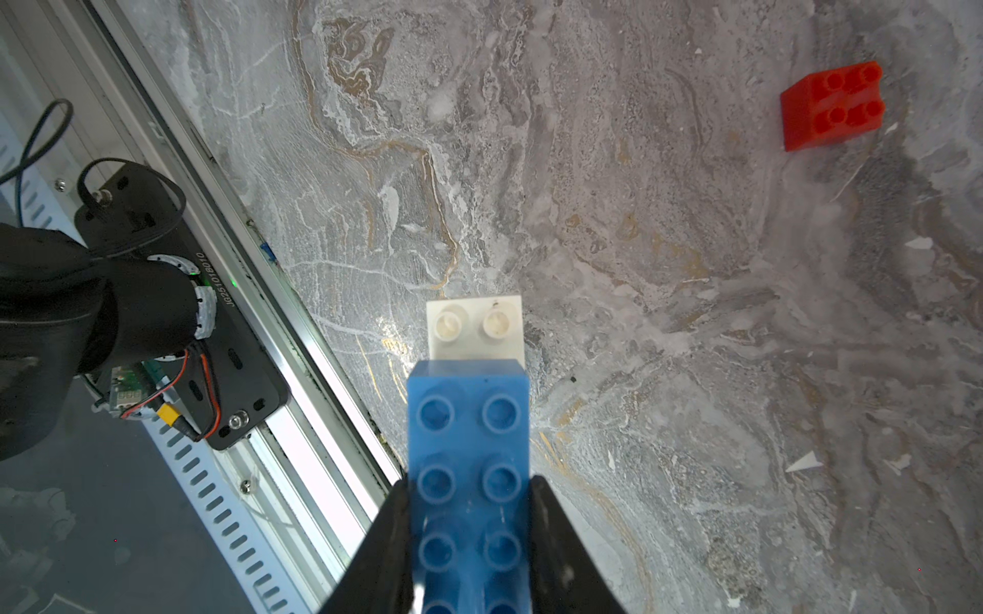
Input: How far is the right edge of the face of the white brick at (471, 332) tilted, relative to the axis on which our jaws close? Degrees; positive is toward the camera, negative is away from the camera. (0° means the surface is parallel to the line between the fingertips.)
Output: -3
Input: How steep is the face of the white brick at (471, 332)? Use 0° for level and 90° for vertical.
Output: 12 degrees
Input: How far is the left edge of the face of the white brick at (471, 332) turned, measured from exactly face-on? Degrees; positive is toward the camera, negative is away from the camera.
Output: 3
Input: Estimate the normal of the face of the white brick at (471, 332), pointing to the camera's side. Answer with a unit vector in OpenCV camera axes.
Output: [0.11, -0.04, -0.99]
